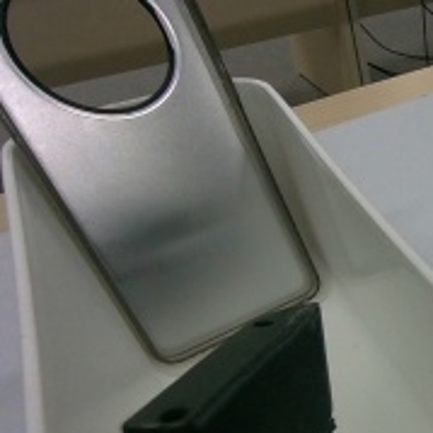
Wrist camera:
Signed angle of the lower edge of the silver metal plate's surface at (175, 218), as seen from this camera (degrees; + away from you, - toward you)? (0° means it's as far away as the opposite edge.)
5
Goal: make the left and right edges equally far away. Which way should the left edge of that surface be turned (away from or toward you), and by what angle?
Turn it 3 degrees away from me.
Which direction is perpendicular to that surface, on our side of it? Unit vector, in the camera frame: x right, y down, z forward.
[0.12, 0.09, -0.99]
